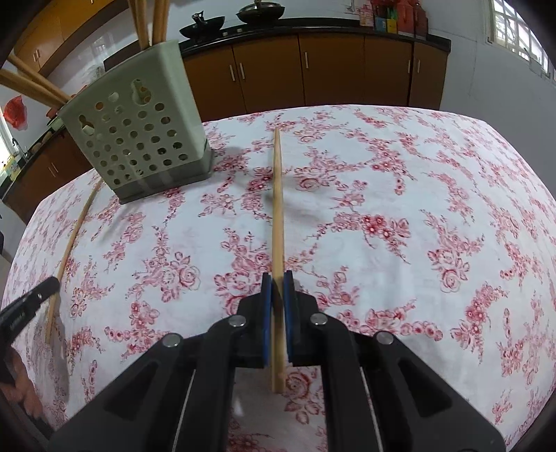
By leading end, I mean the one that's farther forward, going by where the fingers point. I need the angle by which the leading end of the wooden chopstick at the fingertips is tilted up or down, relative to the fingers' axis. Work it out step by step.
Ends: upper x=277, y=127; lower x=278, y=393
Axis, lower to upper (right, down, forward): x=-0.01, y=-0.79, z=0.61
Fingers: x=-0.01, y=-0.25, z=0.97
Result: 38 degrees up
